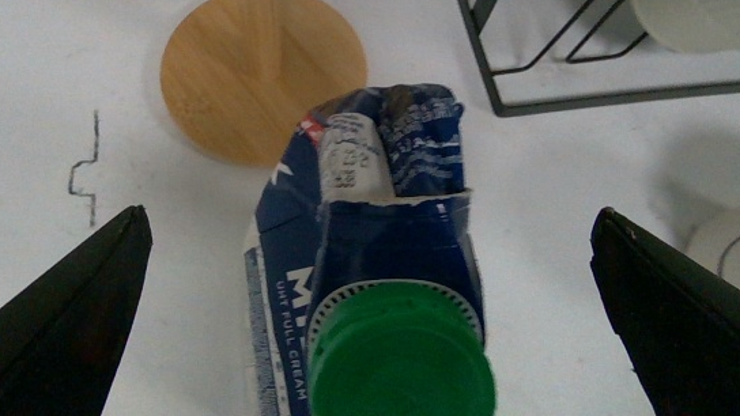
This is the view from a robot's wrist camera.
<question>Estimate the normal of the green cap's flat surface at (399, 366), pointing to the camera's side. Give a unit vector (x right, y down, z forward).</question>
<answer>[0.04, 0.21, -0.98]</answer>
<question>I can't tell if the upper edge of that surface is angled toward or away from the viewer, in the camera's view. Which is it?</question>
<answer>toward the viewer</answer>
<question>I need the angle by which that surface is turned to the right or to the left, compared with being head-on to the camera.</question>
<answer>to the right by 5 deg</answer>
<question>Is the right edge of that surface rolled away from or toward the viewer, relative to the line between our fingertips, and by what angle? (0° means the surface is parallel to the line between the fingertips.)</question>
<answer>toward the viewer by 5 deg</answer>
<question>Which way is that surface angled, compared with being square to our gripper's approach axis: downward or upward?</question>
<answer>upward</answer>
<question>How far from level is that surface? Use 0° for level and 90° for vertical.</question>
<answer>29 deg</answer>
